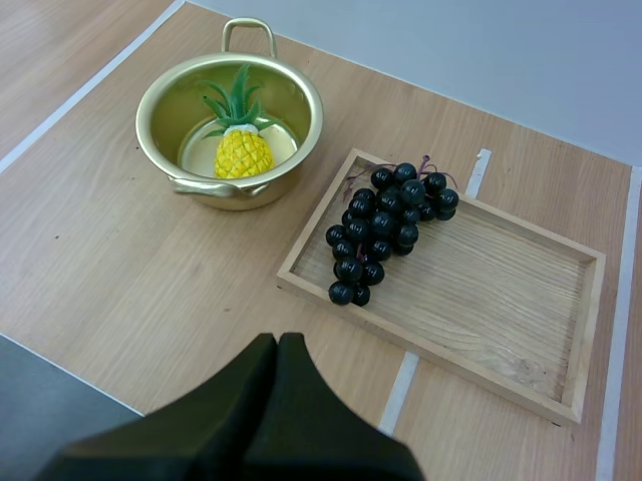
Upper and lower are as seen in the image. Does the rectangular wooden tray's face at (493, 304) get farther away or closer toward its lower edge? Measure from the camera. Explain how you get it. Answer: Normal (right, down, forward): (0.03, -0.46, -0.89)
Result: closer
